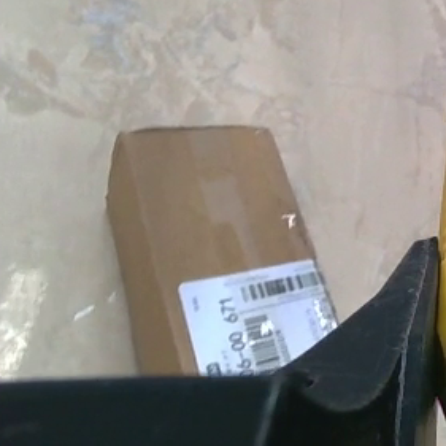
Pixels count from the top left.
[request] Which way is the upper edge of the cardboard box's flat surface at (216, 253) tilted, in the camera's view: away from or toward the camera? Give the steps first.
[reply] Normal (right, down, forward): (0.23, -0.47, -0.85)
Result: away from the camera
